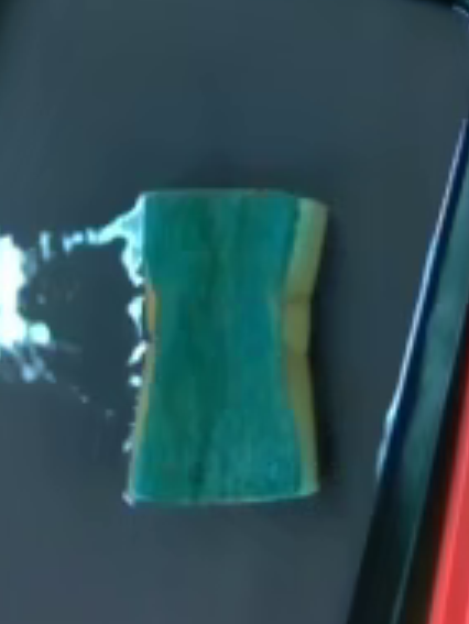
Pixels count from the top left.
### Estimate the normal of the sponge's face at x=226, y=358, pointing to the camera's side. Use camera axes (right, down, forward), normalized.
x=-0.07, y=-0.05, z=-1.00

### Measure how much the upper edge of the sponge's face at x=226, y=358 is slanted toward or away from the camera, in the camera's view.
away by 1 degree

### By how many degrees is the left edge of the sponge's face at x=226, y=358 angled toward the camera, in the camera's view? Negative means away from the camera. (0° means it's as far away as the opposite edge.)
-4

